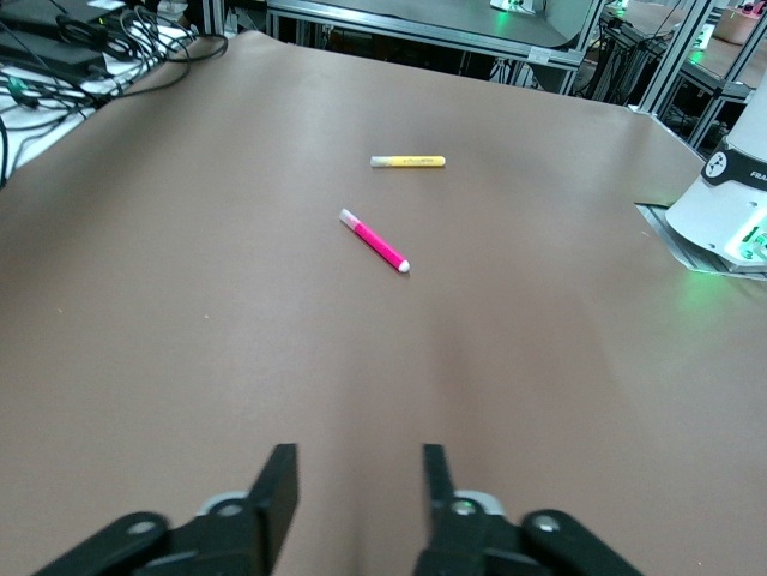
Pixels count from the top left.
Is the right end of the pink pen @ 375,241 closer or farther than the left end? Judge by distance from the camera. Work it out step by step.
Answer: Ends: right 409,270; left 340,212
Axis, left to right (right, down, forward): (0.62, 0.58, -0.53)
Result: closer
